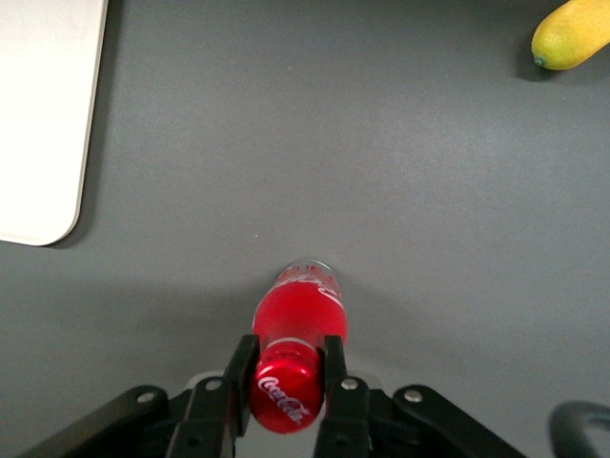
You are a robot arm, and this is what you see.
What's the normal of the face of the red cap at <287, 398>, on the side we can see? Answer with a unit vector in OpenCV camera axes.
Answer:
[-0.01, 0.13, -0.99]
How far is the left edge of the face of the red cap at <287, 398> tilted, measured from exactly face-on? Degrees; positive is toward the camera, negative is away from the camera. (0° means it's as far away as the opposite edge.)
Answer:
-3
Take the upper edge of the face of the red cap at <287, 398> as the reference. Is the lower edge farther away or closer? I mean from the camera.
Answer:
Farther away.
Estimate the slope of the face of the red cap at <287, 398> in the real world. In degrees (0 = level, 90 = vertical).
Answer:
6 deg.
